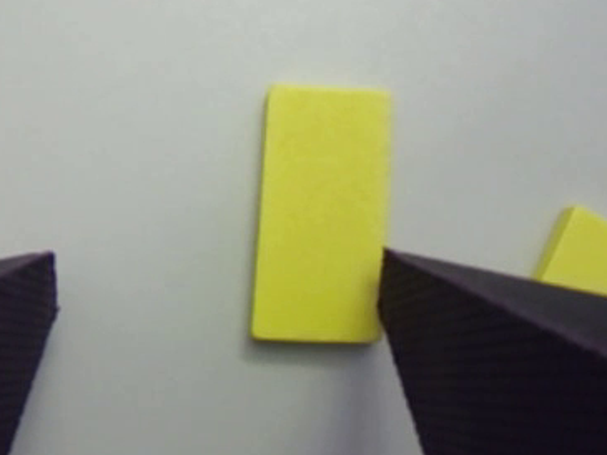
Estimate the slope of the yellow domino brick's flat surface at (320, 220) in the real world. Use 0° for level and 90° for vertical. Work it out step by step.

Normal (right, down, forward): (0.09, -0.04, -0.99)
Up: (0.10, -0.06, -0.99)
Result: 1 deg

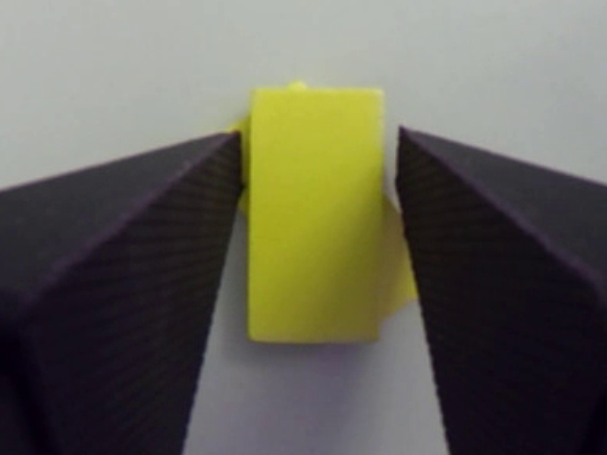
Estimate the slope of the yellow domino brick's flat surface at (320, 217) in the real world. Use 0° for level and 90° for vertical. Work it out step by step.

Normal (right, down, forward): (0.02, 0.24, -0.97)
Up: (-0.06, 0.16, -0.99)
Result: 6 deg

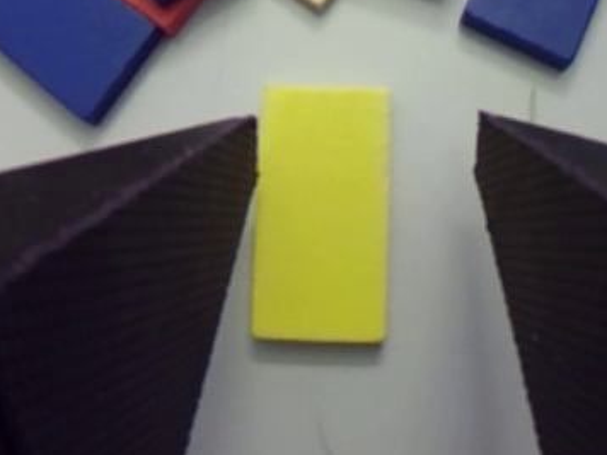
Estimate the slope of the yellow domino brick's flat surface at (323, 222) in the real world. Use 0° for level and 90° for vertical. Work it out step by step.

Normal (right, down, forward): (-0.06, -0.04, -1.00)
Up: (-0.07, -0.03, -1.00)
Result: 1 deg

